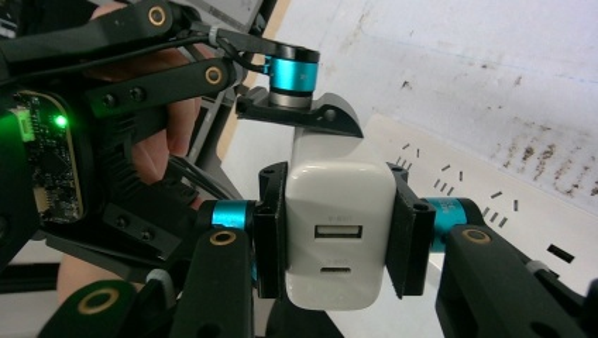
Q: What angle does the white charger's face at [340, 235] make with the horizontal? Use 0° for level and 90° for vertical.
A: 57°.
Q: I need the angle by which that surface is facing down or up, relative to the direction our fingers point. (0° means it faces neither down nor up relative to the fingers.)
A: 1° down.
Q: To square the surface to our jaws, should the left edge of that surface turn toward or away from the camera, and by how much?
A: Turn it 1° away from the camera.
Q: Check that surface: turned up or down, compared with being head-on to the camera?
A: Down.
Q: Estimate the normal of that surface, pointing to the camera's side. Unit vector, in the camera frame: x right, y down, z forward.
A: (0.02, 0.33, -0.95)
